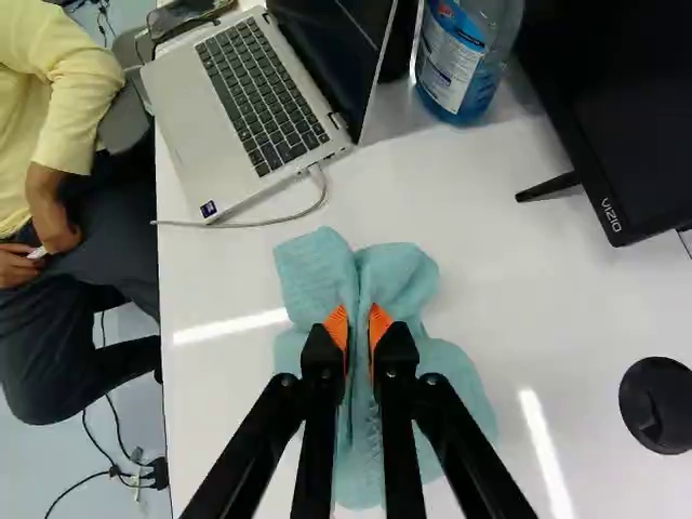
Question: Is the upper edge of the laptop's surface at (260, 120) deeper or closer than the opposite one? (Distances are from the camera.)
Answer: Deeper.

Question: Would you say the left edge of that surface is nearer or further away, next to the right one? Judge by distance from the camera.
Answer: Further away.

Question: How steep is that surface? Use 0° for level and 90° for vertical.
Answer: 1°.

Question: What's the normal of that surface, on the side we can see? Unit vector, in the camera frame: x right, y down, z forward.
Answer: [-0.14, -0.27, -0.95]

